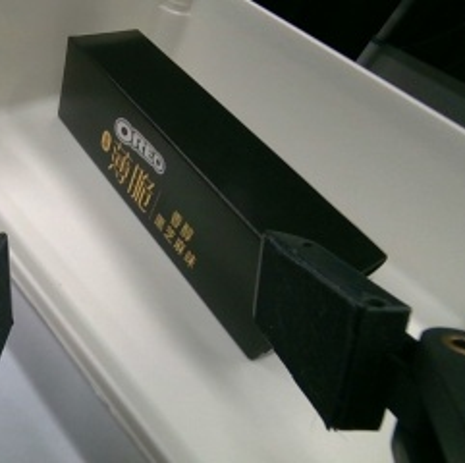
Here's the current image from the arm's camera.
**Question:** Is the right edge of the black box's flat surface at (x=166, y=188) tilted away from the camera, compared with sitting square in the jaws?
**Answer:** no

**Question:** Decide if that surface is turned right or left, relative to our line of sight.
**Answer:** left

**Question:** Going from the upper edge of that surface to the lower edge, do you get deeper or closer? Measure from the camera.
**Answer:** deeper

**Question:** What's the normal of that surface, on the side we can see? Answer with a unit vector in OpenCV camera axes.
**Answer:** x=-0.66, y=0.31, z=-0.68

